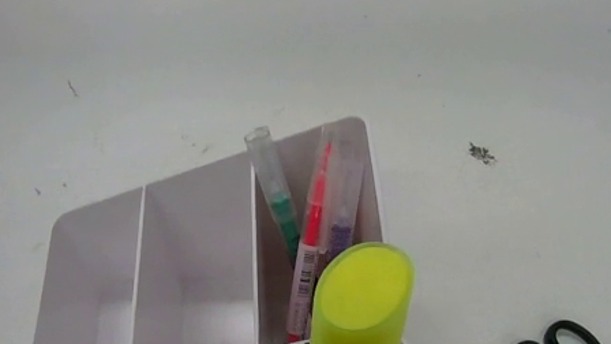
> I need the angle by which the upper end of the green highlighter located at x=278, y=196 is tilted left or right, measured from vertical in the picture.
Left by 19°.
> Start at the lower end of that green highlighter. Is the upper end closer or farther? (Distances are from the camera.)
Closer.
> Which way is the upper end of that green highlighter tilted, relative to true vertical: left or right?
Left.
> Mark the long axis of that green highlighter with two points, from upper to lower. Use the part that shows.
x=255, y=129 and x=299, y=260
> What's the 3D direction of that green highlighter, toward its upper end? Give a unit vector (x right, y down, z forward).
[-0.27, -0.92, -0.29]
